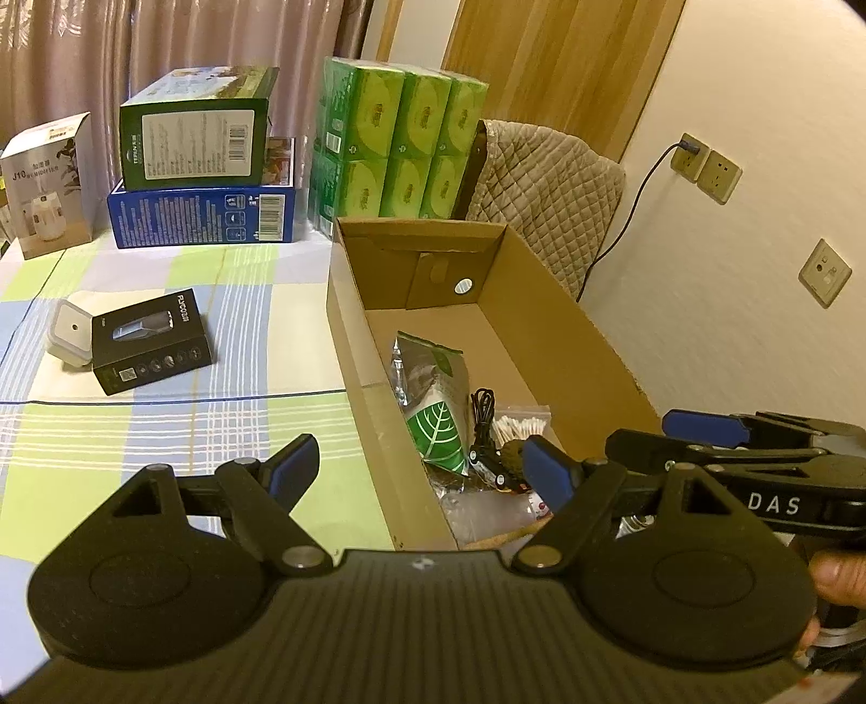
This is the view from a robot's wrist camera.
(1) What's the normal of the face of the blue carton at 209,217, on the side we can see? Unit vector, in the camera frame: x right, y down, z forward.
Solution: (0.29, 0.72, -0.63)
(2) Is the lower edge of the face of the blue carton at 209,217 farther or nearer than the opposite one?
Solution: Farther.
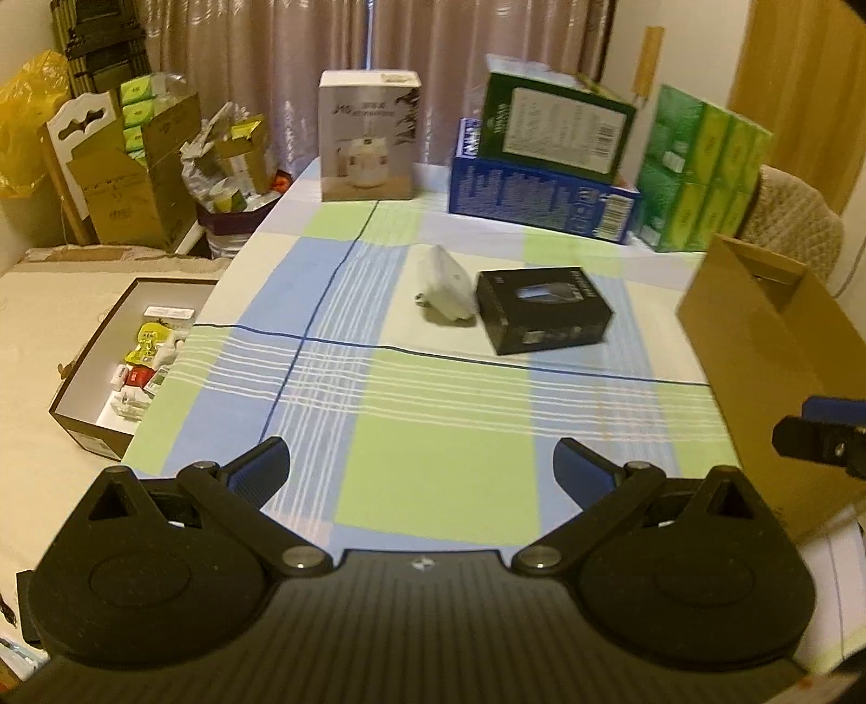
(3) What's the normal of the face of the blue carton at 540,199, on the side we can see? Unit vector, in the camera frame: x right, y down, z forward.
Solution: (-0.09, 0.71, -0.69)
